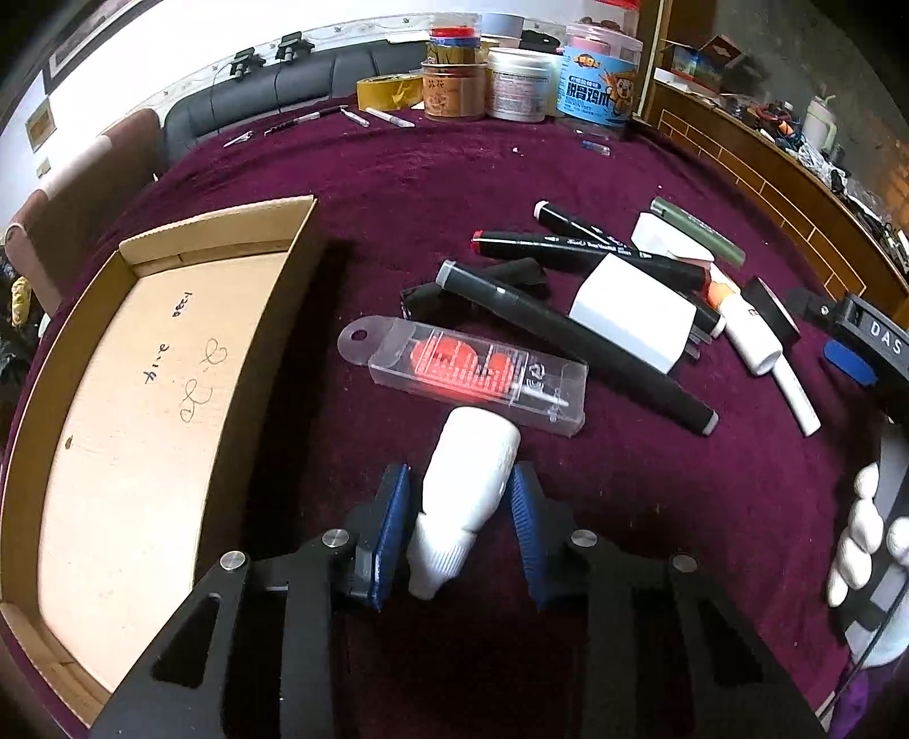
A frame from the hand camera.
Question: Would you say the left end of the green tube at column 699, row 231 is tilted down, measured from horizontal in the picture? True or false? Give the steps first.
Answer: Ends: left column 652, row 201; right column 743, row 265
Result: False

